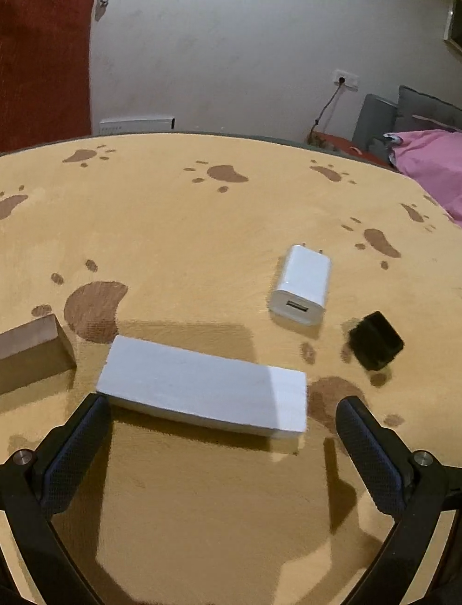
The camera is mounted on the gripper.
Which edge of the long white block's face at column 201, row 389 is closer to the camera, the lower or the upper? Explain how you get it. Normal (right, down, forward): (0.14, -0.61, -0.78)
Result: The lower edge
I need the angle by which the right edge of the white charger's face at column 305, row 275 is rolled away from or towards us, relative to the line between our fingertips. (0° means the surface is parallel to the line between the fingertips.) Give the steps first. Normal (right, down, forward): (0.15, -0.60, -0.79)
Line between the fingertips: (1.00, 0.01, 0.04)
Result: 6 degrees away from us
